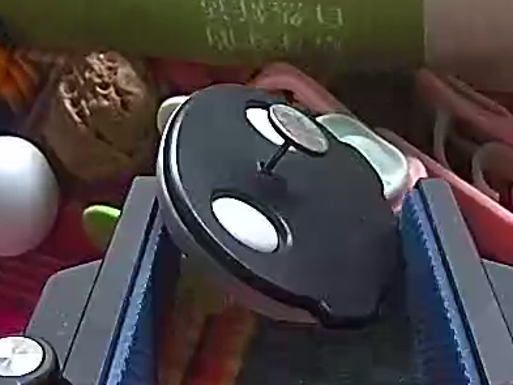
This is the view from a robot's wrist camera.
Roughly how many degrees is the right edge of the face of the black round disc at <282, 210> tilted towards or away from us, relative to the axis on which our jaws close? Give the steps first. Normal (right, down, forward): [0.45, -0.60, -0.66]
Line between the fingertips: [1.00, 0.01, -0.03]
Result: Away from us by 28 degrees
